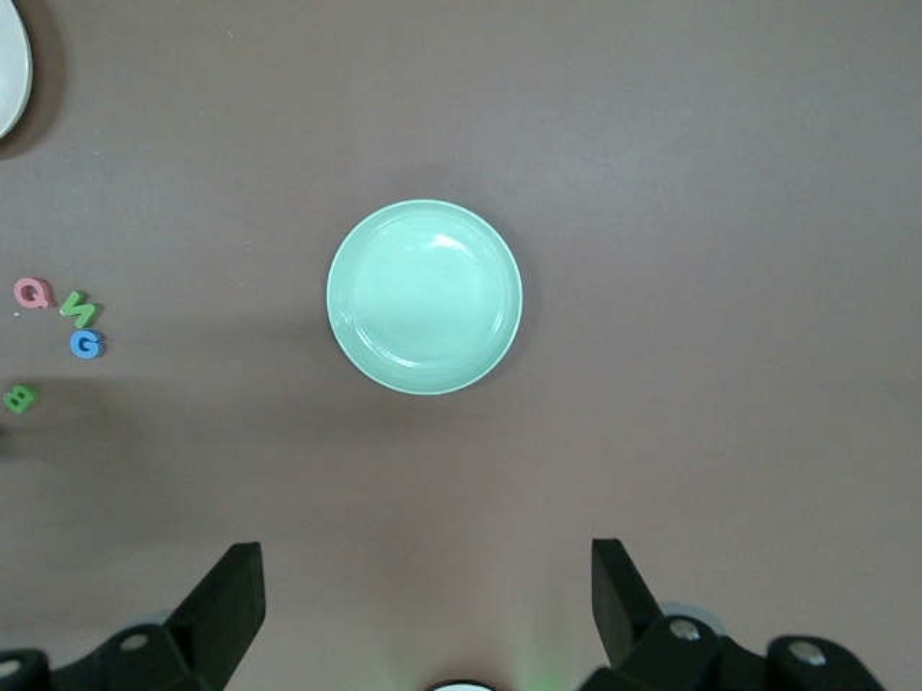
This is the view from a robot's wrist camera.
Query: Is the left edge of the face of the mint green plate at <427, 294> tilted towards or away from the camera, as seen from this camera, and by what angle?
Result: Away from the camera by 5°
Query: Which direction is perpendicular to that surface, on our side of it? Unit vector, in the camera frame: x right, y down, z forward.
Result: [-0.03, 0.19, -0.98]
